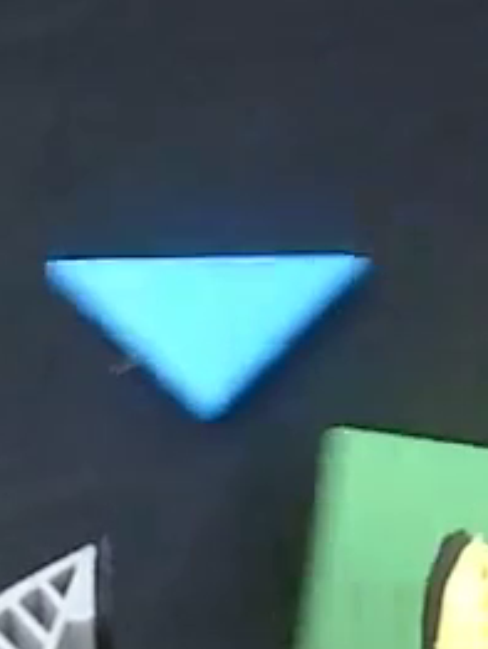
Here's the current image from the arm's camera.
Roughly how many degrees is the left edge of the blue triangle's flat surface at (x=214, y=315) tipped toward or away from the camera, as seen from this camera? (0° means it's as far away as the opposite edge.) 0°.
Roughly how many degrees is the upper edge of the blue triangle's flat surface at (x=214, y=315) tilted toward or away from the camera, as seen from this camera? 17° away.
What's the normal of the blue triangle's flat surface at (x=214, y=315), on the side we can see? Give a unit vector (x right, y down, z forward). x=0.03, y=-0.29, z=-0.96
